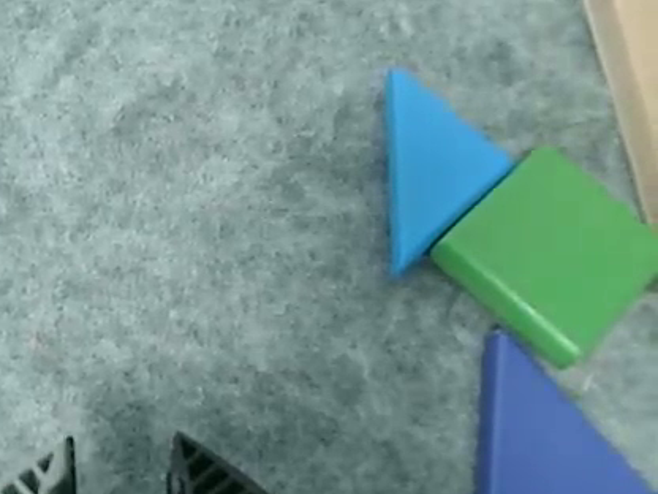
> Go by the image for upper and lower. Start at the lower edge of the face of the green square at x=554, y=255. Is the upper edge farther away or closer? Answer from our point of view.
Farther away
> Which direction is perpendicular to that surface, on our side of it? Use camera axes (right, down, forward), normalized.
[0.22, -0.43, -0.88]
